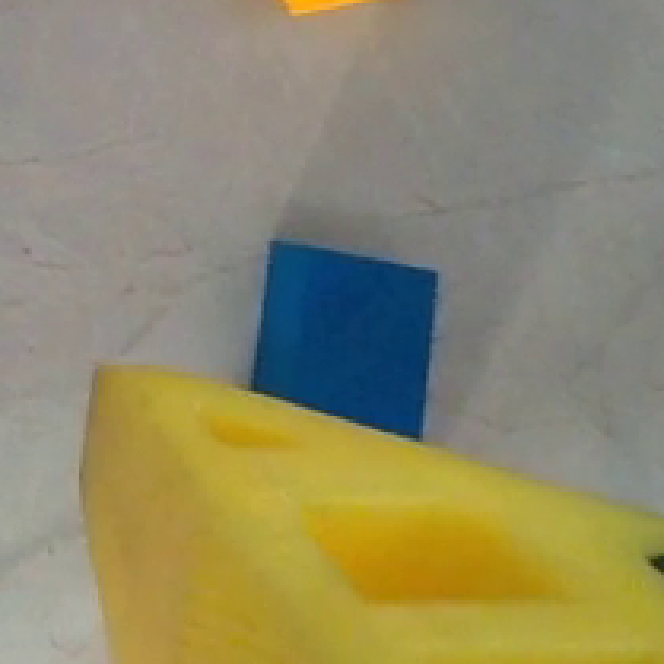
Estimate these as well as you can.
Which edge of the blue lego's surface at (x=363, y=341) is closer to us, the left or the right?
left
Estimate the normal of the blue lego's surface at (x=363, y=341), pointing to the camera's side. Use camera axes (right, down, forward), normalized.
(0.47, 0.12, -0.87)
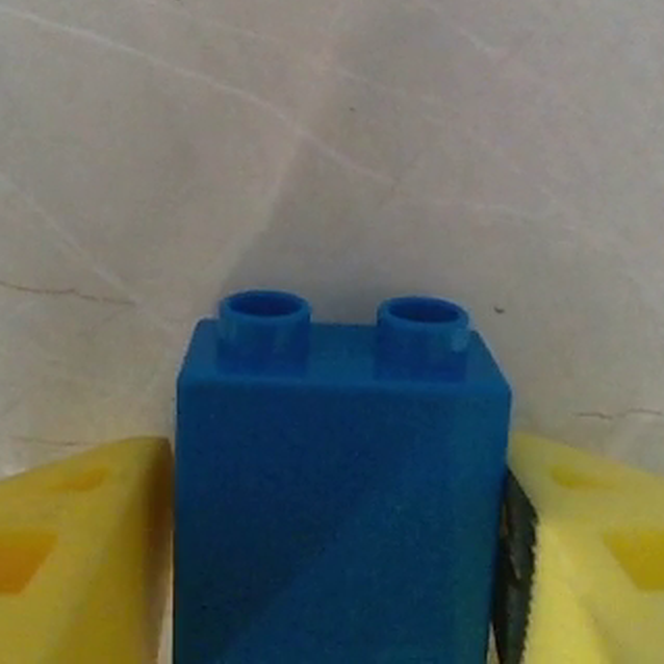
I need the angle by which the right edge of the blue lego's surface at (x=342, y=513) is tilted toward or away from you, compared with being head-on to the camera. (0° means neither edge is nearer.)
2° away
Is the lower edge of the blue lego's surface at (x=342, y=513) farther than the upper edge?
yes
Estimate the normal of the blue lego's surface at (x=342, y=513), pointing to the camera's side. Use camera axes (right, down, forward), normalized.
(0.01, 0.33, -0.94)
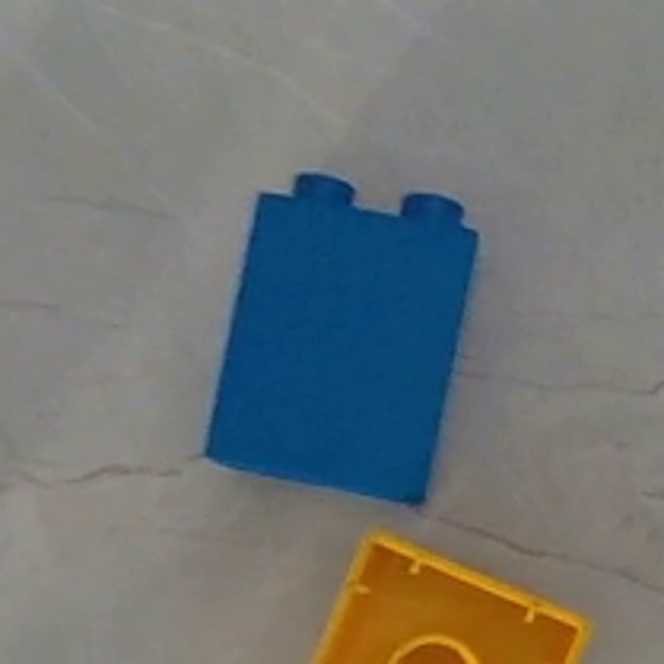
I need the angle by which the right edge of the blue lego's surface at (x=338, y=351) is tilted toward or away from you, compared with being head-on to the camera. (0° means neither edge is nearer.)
8° toward
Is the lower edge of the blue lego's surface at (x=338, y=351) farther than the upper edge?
no
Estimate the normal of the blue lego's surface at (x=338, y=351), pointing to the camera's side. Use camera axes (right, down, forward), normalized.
(-0.14, -0.18, -0.97)
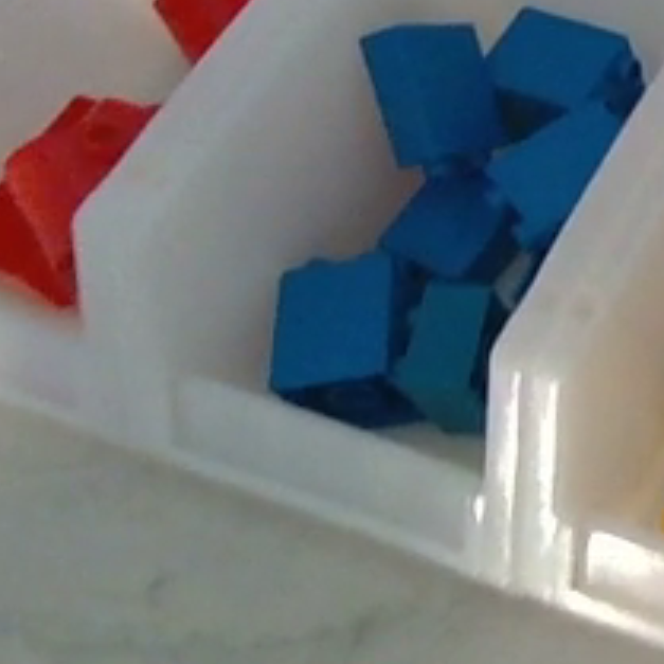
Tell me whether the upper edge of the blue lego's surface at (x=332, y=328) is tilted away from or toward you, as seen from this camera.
away
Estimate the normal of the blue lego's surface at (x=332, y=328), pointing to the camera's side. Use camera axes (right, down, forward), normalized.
(-0.43, -0.49, -0.76)
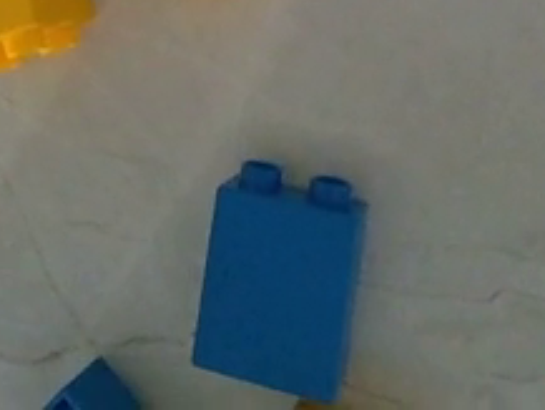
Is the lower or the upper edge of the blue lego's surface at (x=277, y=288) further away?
lower
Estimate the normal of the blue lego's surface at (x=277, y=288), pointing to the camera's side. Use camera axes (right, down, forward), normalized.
(-0.25, 0.20, -0.95)
